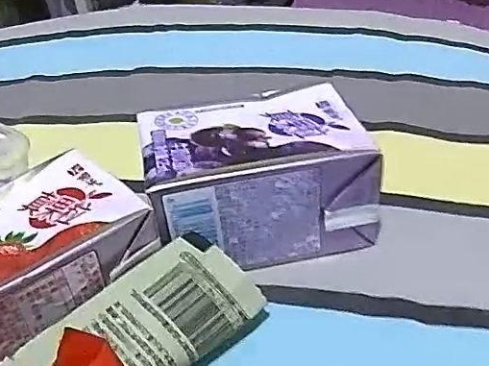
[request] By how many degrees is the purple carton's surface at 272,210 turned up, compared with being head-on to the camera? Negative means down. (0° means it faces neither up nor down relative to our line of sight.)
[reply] -32
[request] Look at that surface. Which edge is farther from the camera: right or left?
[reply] right
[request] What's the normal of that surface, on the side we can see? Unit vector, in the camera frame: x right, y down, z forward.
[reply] (0.23, 0.47, -0.85)
